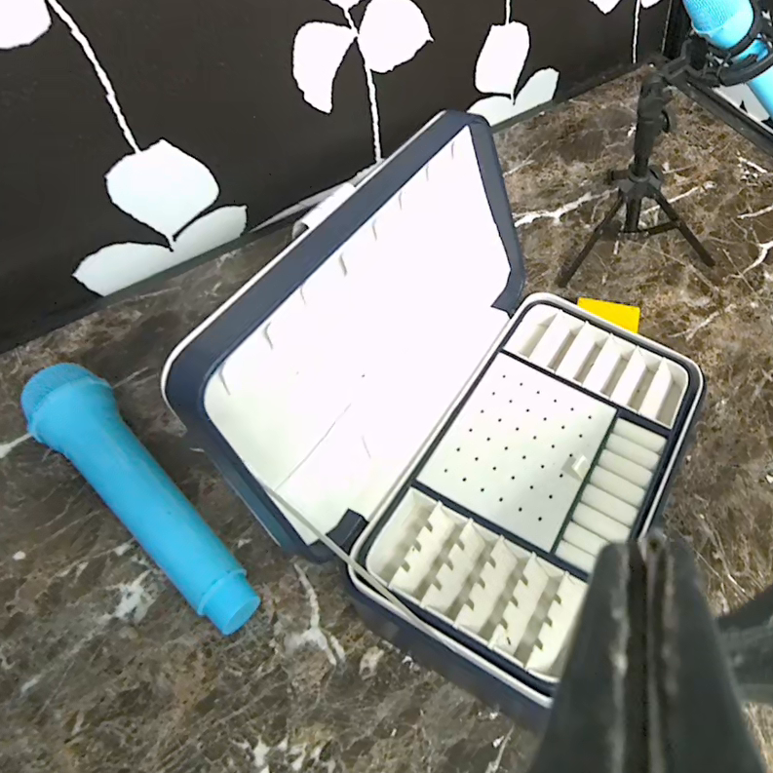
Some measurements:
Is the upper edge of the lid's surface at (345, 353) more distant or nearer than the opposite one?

nearer

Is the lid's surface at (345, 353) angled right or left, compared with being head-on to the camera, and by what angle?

47 deg right

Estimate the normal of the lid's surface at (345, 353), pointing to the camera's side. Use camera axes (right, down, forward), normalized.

x=0.75, y=0.28, z=-0.61

